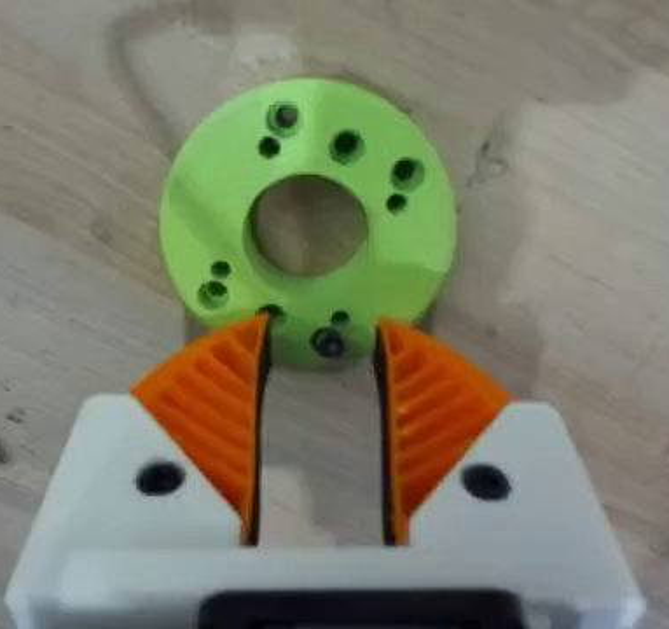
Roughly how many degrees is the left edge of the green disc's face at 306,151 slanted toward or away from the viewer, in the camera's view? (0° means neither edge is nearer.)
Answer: Away from the viewer by 2 deg
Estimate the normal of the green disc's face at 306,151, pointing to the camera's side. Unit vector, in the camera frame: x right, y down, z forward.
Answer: [0.01, 0.38, -0.93]
